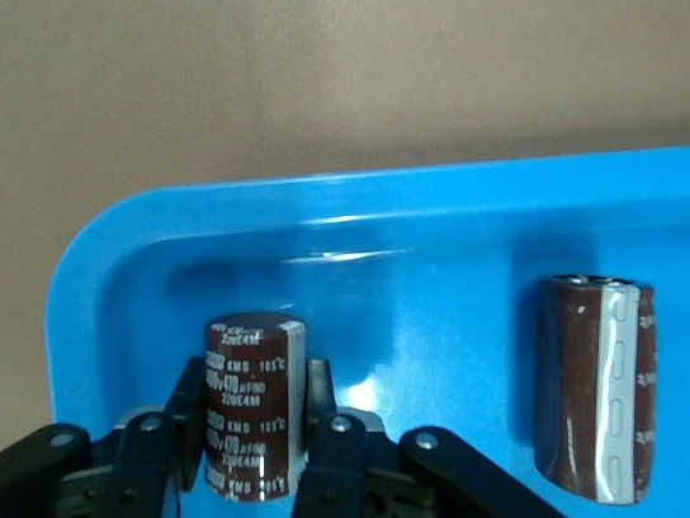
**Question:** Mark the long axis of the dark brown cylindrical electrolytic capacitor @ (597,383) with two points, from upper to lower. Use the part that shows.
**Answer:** (598,276) and (596,501)

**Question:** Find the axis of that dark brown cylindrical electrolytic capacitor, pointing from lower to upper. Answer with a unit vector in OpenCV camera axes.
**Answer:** (0.01, -1.00, -0.08)

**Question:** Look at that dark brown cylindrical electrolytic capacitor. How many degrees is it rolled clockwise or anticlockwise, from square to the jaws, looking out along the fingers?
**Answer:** Clockwise by 1 degree.

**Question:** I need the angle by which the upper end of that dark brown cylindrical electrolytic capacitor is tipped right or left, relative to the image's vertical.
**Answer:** 0 degrees.

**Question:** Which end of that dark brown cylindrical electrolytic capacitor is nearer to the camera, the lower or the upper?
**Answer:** Upper.

